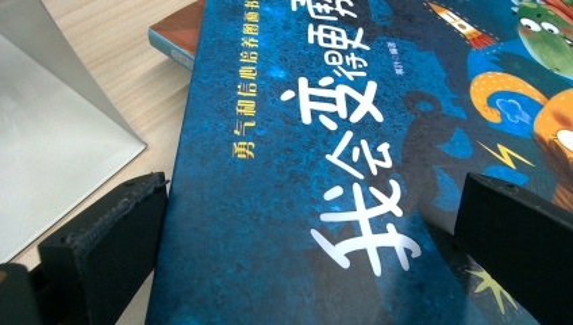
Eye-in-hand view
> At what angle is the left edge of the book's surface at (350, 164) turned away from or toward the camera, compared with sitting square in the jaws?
Toward by 7°
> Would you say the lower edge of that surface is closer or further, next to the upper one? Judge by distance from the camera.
Closer
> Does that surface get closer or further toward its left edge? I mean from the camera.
Closer
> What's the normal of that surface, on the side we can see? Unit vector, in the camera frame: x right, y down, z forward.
x=0.12, y=-0.49, z=-0.86
